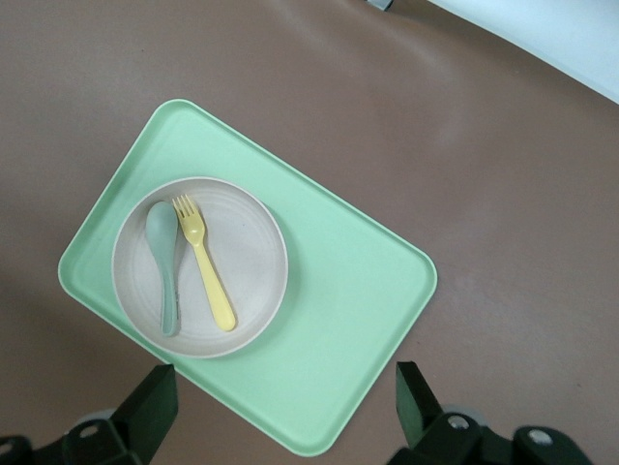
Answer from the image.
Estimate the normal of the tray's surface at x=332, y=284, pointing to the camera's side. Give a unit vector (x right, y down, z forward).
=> x=-0.05, y=-0.03, z=-1.00
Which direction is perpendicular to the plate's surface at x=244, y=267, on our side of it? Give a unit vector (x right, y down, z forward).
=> x=-0.01, y=-0.01, z=-1.00
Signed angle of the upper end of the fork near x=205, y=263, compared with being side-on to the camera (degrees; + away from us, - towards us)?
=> 3
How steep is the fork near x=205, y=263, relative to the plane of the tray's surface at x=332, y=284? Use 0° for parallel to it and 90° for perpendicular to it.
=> 1 degree
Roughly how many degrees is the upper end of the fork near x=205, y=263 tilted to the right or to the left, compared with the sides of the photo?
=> 18 degrees to the left
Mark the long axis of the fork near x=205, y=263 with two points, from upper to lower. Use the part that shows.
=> x=183, y=195 and x=228, y=331
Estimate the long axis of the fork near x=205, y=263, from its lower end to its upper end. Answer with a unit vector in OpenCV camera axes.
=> x=-0.32, y=-0.95, z=0.04
